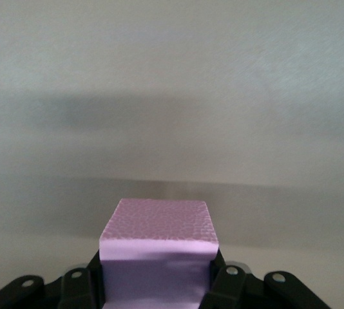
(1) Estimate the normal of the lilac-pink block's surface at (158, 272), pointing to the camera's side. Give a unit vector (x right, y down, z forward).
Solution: (0.05, 0.17, -0.98)
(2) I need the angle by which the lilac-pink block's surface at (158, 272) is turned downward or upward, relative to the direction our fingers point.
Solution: down by 4 deg
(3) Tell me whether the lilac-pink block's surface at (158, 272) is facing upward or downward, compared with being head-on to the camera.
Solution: down
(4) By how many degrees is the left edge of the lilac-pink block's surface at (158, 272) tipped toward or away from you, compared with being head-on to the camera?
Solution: toward by 1 deg
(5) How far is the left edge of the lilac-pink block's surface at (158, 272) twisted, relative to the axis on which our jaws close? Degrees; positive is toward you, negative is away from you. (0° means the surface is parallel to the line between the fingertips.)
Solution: 4
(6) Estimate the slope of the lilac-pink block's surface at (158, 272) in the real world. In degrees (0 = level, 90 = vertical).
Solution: 10 deg
